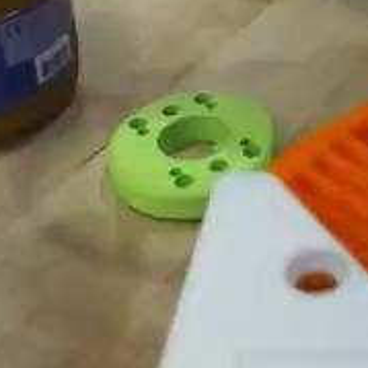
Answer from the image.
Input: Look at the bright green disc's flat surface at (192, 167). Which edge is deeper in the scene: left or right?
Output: left
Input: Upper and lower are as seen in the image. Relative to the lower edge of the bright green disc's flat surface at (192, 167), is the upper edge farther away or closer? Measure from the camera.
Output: farther away
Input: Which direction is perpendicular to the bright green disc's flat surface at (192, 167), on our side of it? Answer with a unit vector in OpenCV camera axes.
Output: [-0.15, -0.72, -0.68]
